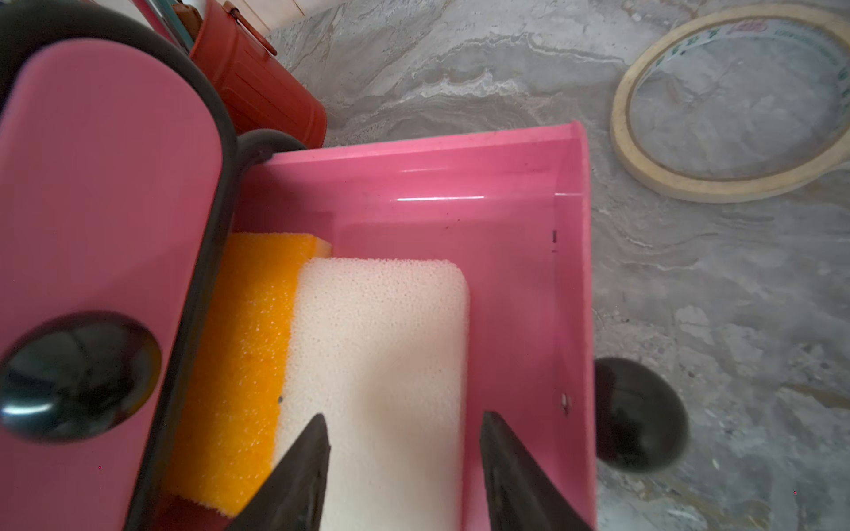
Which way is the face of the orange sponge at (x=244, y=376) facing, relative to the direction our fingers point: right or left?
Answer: Left
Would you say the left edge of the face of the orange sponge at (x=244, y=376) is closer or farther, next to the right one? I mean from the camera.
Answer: Farther
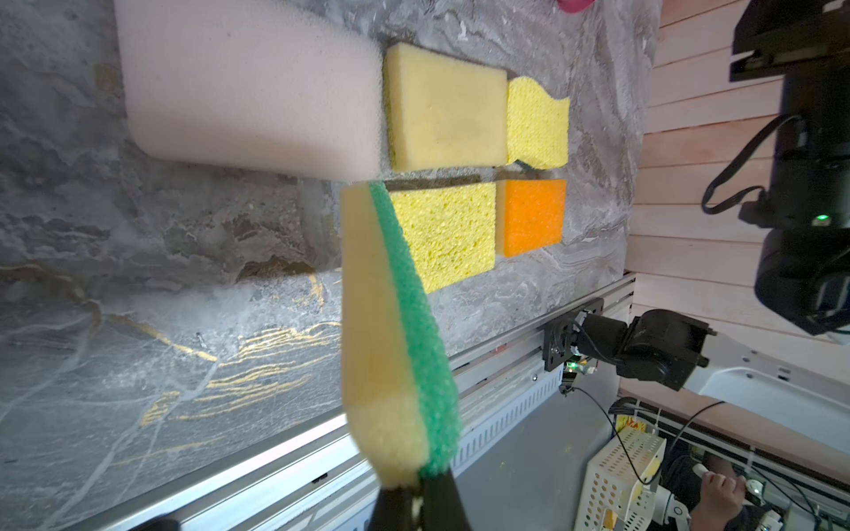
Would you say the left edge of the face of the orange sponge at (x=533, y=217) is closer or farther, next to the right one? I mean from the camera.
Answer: Closer
